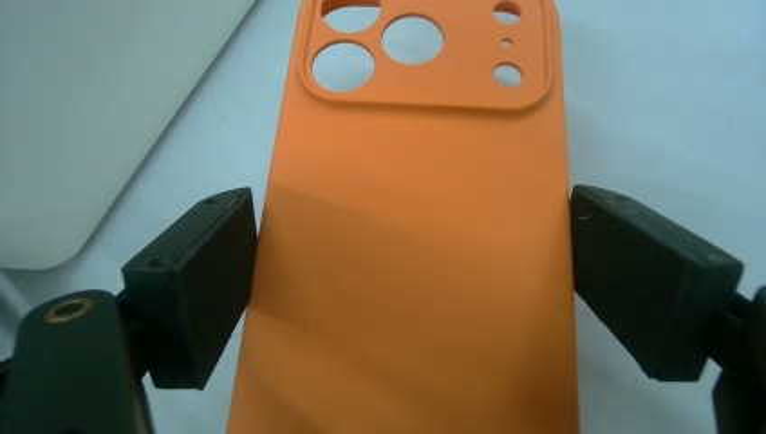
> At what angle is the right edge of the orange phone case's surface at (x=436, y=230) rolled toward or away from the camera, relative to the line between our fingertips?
4° toward.
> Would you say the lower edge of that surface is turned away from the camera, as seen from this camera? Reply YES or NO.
NO
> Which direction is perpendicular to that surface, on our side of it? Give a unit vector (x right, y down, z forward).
[-0.06, -0.21, -0.98]
